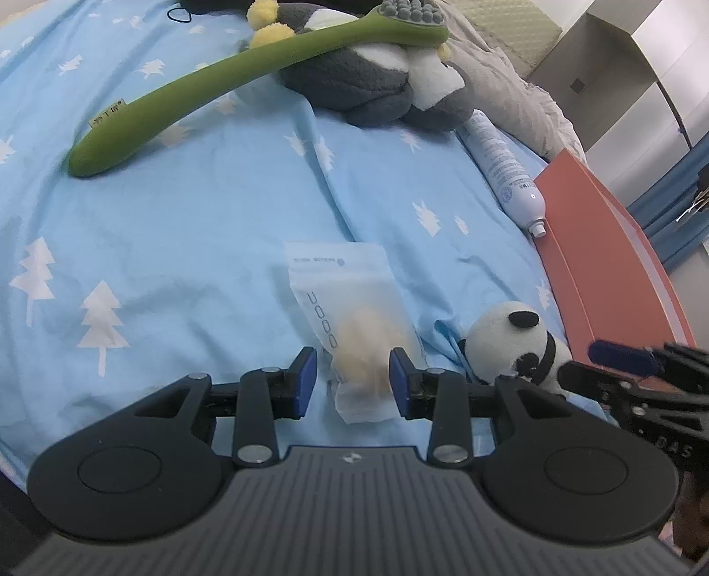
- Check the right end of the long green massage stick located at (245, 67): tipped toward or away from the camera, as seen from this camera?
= away from the camera
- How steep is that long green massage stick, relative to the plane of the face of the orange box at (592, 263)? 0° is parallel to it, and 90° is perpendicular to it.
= 30 degrees
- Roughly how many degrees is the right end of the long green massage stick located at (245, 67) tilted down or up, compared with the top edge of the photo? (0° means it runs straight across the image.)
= up by 23 degrees
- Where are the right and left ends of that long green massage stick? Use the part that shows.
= (445, 16) and (68, 174)
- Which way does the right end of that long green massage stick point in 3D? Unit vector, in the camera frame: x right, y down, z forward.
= x=0.64, y=-0.65, z=0.42
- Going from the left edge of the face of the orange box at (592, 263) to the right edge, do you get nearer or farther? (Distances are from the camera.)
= nearer
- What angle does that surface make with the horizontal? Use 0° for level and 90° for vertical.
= 89 degrees
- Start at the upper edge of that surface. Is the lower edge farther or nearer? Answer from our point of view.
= nearer
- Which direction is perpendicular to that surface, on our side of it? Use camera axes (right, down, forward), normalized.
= x=-0.89, y=-0.31, z=-0.34
